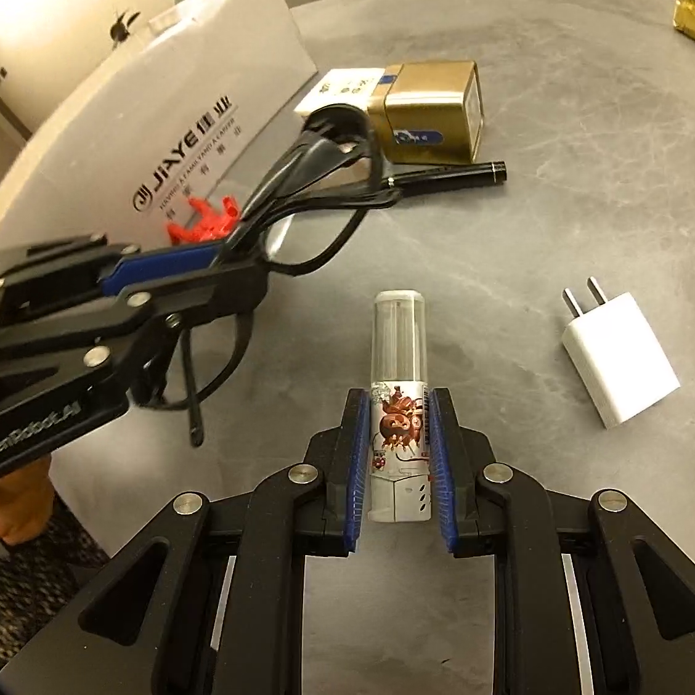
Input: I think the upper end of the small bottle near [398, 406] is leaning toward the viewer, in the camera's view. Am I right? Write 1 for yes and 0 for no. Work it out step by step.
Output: Ends: upper [396, 289]; lower [401, 522]
Axis, lower to upper (right, down, forward): x=0.04, y=-0.93, z=0.36
Result: 0
